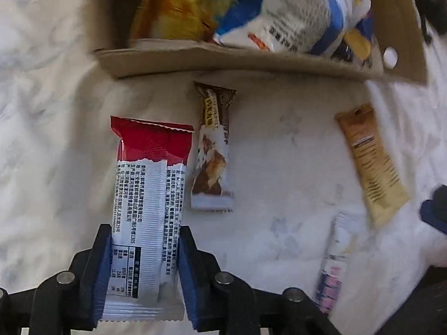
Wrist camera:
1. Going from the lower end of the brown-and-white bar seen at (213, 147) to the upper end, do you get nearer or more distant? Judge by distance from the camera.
more distant
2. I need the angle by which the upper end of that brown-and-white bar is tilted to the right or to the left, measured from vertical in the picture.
right by 4°
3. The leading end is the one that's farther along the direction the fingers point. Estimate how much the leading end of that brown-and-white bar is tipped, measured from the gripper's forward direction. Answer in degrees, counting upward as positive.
65
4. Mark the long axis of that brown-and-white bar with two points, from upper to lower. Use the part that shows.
(216, 83) and (207, 211)
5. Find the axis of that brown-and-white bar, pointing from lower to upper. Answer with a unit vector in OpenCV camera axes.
x=0.07, y=-0.97, z=0.23
